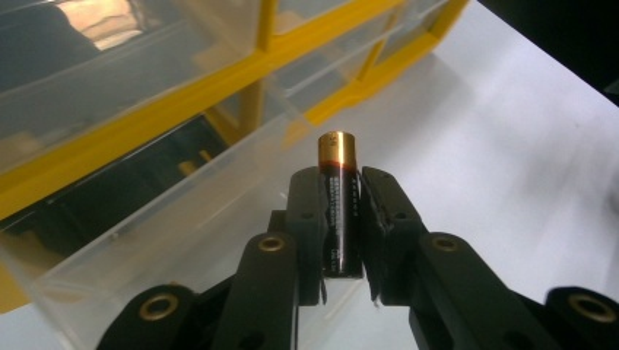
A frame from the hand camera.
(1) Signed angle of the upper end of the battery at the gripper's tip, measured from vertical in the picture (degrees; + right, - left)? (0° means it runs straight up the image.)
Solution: -3
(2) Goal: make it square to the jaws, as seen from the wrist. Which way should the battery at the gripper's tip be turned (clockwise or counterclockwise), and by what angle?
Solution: turn it 2° clockwise
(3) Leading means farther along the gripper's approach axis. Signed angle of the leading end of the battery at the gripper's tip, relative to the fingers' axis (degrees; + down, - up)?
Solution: -60
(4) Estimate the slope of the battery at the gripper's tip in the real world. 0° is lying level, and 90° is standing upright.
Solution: 12°
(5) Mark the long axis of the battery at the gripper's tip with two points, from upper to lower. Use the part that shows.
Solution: (x=337, y=131) and (x=344, y=278)
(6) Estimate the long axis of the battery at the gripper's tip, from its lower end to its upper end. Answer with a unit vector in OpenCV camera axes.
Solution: (-0.03, -0.98, 0.22)
